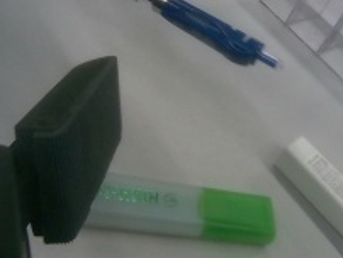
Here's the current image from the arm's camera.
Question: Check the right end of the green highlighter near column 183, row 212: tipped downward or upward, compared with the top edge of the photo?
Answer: down

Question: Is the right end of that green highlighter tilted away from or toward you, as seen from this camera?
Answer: away

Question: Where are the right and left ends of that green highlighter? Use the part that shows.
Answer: column 274, row 225 and column 92, row 198

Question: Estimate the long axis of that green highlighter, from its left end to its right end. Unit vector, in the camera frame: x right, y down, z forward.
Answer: (0.96, 0.20, 0.18)

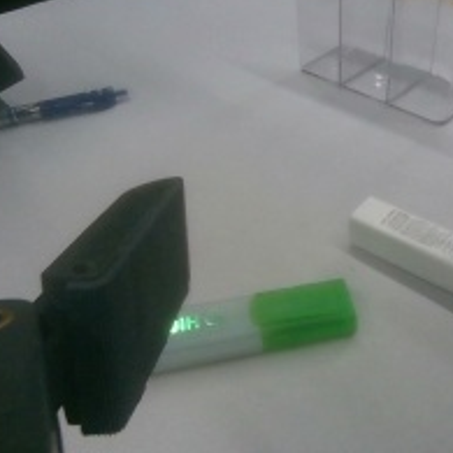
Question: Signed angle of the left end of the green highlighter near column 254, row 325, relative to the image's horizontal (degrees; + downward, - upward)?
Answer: 11

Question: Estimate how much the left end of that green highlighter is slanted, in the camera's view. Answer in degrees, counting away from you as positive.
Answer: -1

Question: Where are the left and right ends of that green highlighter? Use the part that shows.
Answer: column 151, row 345 and column 352, row 306

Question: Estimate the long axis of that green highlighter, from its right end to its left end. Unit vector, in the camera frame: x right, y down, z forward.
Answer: (-0.99, 0.15, 0.00)

